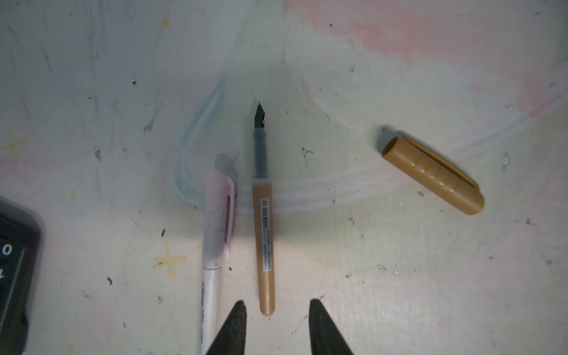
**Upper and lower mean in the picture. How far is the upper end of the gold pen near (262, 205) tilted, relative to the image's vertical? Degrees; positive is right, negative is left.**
-3

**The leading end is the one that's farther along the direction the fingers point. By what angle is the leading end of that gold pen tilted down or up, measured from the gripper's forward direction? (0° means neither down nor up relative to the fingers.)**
up by 69°

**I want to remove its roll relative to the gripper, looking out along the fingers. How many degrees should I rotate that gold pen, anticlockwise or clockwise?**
turn it clockwise by 3°

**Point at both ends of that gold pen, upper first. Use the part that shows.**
(257, 102) and (267, 315)

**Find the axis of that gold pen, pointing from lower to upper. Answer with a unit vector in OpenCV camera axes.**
(-0.04, -1.00, -0.03)

